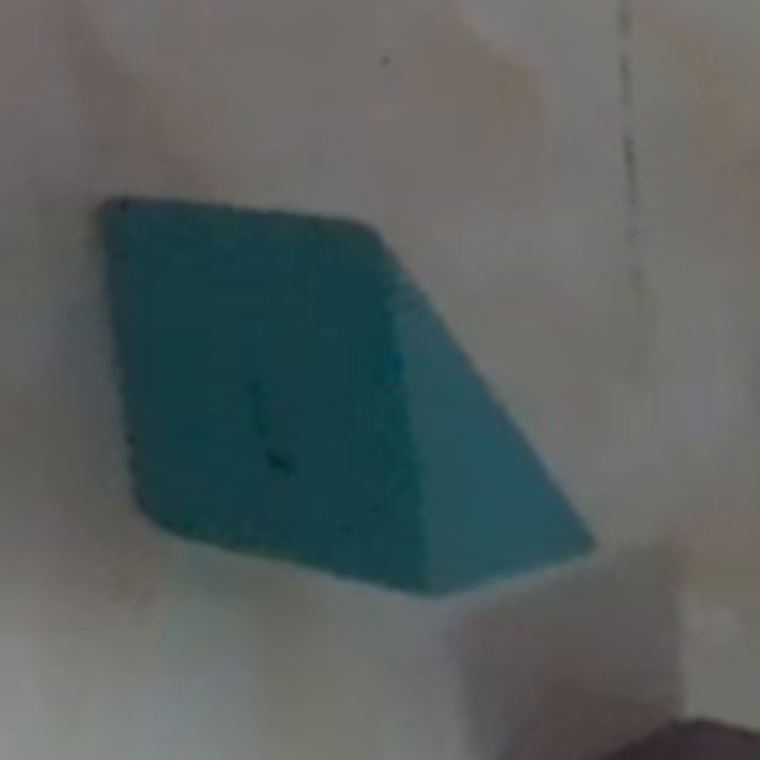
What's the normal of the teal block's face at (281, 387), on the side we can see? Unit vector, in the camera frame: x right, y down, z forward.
[-0.40, 0.20, -0.89]
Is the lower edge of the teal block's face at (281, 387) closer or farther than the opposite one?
farther
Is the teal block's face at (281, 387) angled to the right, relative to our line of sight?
no
